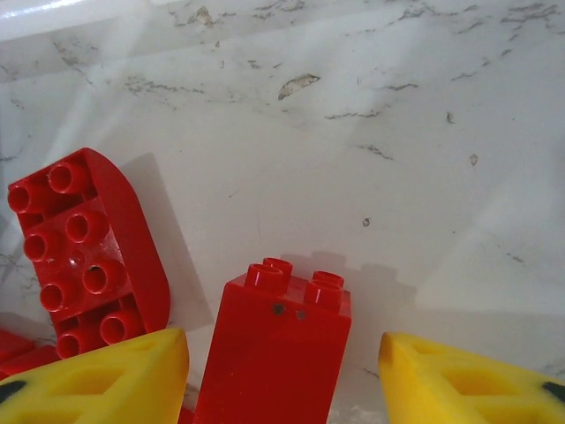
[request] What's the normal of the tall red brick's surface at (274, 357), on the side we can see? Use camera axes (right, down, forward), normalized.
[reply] (-0.15, 0.09, -0.98)
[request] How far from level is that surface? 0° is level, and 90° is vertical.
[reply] 6 degrees
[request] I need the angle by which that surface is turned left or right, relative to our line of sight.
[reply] 11 degrees left
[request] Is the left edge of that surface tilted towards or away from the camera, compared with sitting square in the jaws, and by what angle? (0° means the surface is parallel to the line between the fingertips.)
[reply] 8 degrees away
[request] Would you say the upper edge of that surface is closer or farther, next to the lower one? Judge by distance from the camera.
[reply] Closer
